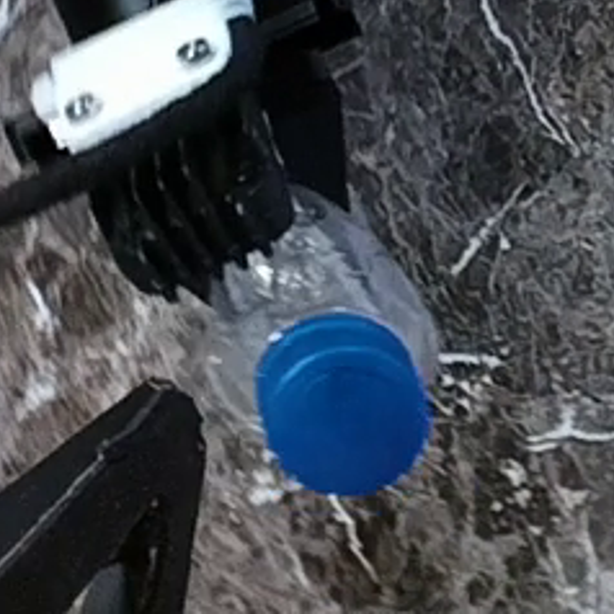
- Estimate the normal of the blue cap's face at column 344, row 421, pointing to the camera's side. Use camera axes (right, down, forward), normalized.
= [0.09, 0.31, -0.95]
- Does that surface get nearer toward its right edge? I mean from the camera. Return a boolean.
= False
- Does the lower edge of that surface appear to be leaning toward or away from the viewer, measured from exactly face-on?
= Away
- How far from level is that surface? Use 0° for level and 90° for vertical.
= 39 degrees
